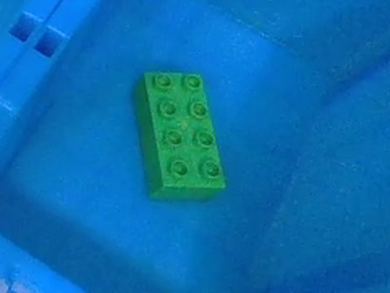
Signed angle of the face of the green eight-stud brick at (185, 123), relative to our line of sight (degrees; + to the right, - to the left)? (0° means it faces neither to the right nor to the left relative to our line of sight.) 25
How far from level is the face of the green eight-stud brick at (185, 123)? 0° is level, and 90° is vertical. 1 degree
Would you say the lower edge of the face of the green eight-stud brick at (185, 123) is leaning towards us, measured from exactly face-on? yes
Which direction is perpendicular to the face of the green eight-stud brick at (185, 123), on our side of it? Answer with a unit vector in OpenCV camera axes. (0.40, -0.39, -0.83)
